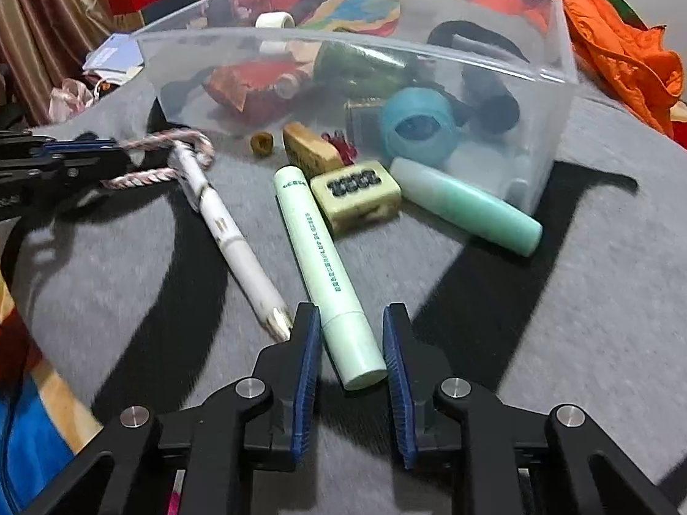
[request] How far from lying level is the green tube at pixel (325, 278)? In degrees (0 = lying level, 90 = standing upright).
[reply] 0 deg.
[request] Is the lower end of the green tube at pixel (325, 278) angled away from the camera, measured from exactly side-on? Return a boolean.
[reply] False
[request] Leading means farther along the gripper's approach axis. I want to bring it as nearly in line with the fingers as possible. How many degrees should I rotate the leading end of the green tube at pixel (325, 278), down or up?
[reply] Turn it 31 deg down.
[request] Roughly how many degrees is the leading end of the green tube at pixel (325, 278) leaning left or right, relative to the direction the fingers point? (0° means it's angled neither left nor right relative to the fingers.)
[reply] 22 deg left.
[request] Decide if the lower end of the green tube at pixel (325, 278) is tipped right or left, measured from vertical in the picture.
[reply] Right.
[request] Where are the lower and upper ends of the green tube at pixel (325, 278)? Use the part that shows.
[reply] (367, 387) and (284, 166)
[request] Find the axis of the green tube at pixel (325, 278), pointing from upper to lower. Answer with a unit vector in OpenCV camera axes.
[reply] [0.32, 0.74, -0.60]
